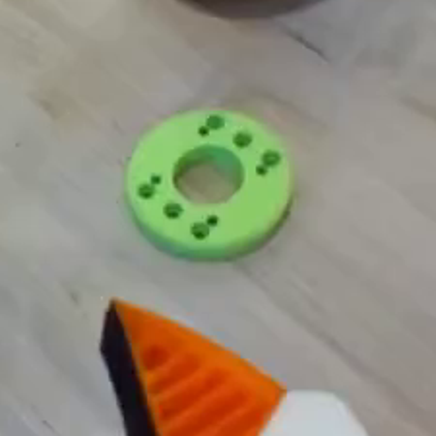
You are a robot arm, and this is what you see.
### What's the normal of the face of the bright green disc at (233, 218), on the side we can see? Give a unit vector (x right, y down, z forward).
(0.08, -0.41, -0.91)

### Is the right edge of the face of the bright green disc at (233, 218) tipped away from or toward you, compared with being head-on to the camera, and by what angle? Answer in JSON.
{"direction": "away", "degrees": 6}

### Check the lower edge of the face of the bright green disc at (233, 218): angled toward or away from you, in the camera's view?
Toward.

